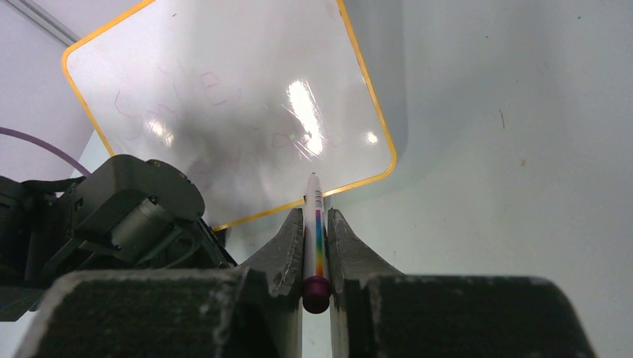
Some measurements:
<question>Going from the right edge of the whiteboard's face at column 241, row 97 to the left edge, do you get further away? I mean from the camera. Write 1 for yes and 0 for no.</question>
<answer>1</answer>
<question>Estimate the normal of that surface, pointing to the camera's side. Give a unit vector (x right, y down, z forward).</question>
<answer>[-0.20, 0.32, -0.92]</answer>
